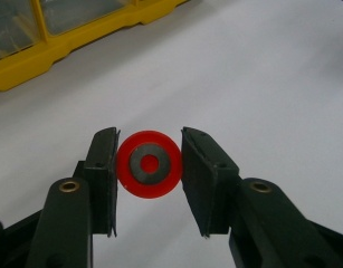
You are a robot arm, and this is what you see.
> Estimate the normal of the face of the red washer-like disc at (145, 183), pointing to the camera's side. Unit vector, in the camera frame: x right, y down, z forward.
[0.15, -0.06, -0.99]
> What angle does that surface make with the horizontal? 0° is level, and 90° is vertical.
31°
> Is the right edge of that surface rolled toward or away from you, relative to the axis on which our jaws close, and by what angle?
Toward by 2°
